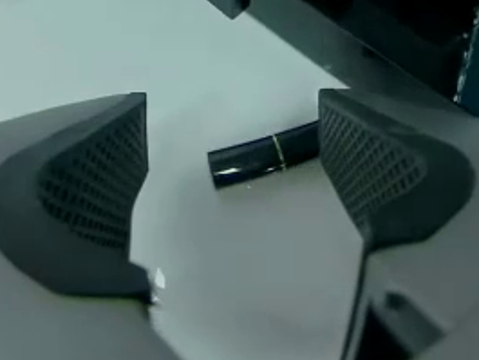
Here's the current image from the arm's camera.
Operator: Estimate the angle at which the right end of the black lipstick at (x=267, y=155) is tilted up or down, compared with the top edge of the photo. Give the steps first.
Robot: Ends: right (x=322, y=135); left (x=210, y=173)
Result: Up by 19 degrees
